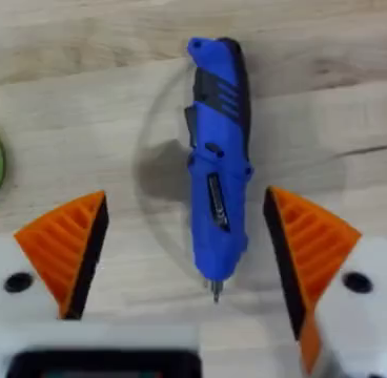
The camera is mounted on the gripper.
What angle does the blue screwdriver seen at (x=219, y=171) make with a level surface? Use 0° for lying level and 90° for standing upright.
2°
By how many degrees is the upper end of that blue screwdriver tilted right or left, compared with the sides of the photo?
1° right
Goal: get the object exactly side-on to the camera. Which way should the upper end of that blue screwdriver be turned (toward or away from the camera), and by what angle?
turn it 5° away from the camera
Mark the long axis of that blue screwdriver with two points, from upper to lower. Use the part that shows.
(x=221, y=37) and (x=217, y=301)
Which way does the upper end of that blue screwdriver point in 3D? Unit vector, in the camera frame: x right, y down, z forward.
x=0.01, y=-0.99, z=-0.13
